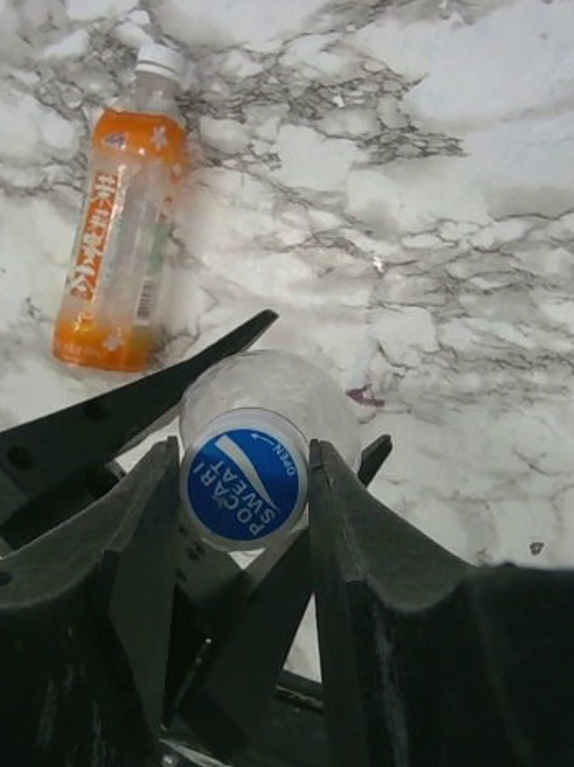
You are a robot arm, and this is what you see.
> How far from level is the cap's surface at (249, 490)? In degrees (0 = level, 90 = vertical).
18°
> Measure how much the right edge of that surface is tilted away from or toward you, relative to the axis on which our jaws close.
Away from me by 2°
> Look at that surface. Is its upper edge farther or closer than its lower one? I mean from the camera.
Closer
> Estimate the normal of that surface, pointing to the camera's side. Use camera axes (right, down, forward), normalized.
(0.05, 0.07, -1.00)
